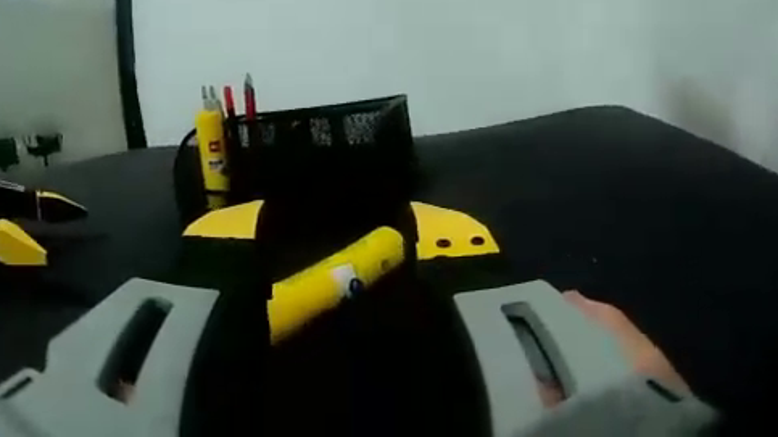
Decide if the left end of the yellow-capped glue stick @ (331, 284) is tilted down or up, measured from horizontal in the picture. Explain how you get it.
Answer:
Ends: left (259, 326); right (400, 234)
Result: Down
